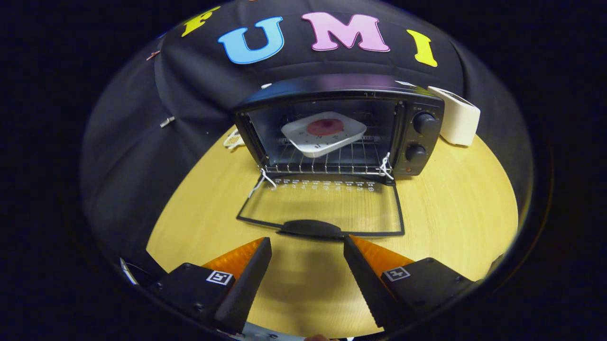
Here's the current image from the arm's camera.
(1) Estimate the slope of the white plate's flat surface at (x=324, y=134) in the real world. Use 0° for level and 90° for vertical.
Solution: 1 degree.
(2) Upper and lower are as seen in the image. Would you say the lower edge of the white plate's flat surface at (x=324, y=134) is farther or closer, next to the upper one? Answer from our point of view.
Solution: Closer.
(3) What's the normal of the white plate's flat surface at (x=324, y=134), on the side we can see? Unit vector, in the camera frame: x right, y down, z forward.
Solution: [-0.20, -0.68, -0.71]
